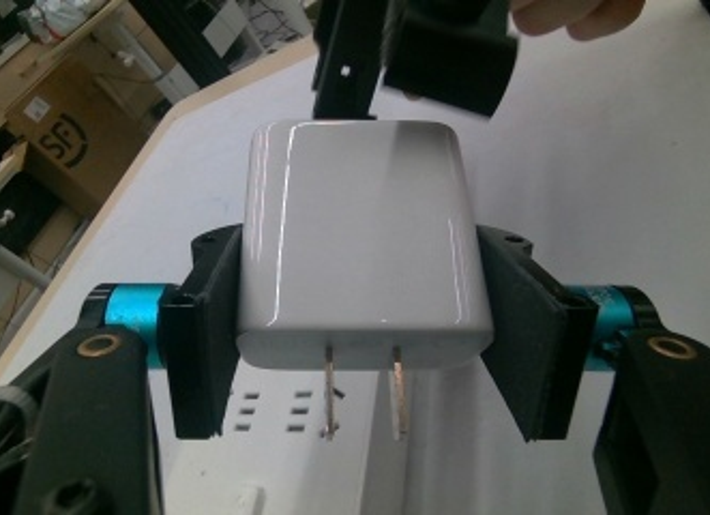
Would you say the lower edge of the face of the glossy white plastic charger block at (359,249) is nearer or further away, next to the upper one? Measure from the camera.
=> Nearer.
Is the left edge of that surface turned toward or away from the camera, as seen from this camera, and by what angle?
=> Toward the camera by 4 degrees.
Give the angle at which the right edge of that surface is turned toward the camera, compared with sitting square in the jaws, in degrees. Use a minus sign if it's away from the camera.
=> 2
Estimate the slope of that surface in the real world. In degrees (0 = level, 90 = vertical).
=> 33 degrees.
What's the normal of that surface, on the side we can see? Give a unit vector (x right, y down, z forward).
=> [0.05, -0.48, -0.88]
